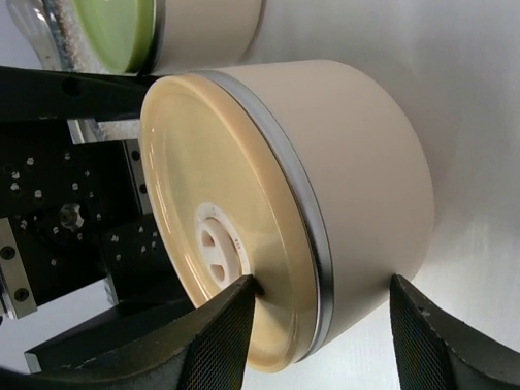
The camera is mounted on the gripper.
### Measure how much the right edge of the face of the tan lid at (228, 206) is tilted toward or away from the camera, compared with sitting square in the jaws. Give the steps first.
Normal (right, down, forward): (-0.83, 0.30, -0.47)
Line between the fingertips: (0.99, 0.00, -0.16)
Result: 48° toward

